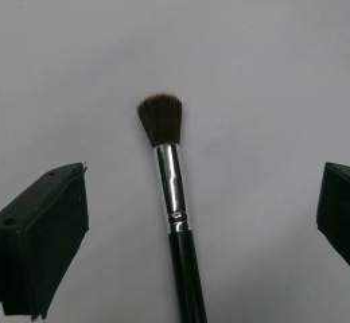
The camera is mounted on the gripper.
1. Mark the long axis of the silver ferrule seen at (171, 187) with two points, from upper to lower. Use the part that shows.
(164, 144) and (179, 231)
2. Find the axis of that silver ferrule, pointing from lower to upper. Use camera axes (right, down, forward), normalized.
(-0.16, -0.94, 0.31)
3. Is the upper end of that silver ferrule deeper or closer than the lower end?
deeper
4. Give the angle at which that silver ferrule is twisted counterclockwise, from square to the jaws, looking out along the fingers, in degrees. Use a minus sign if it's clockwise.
11
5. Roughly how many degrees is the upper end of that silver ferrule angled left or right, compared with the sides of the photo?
left by 10°
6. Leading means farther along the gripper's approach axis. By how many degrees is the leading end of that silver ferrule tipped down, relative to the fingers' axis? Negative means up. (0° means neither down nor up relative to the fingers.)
-54
